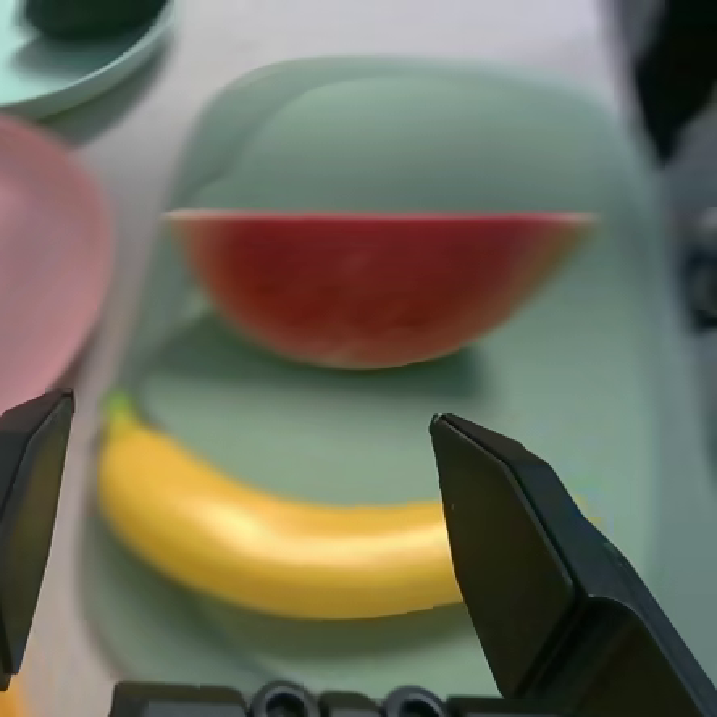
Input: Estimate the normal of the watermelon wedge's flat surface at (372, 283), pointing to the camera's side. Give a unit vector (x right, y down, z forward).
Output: x=0.04, y=0.61, z=-0.79
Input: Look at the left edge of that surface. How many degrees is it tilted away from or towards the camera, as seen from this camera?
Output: 4 deg towards
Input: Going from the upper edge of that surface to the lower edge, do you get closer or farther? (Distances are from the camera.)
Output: farther
